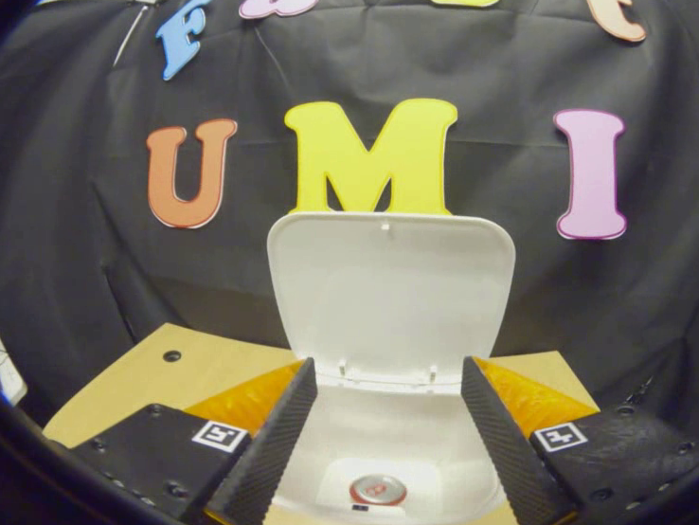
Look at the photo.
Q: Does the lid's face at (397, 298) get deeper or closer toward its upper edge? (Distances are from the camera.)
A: closer
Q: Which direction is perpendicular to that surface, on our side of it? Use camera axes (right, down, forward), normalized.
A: x=-0.23, y=0.44, z=-0.87
